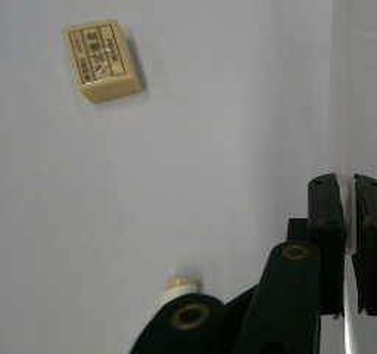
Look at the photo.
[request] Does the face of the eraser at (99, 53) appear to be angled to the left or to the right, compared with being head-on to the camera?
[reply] To the left
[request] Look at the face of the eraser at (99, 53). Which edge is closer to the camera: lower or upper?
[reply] The lower edge
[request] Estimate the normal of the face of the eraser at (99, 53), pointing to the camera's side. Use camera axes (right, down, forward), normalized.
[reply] (-0.19, -0.28, -0.94)
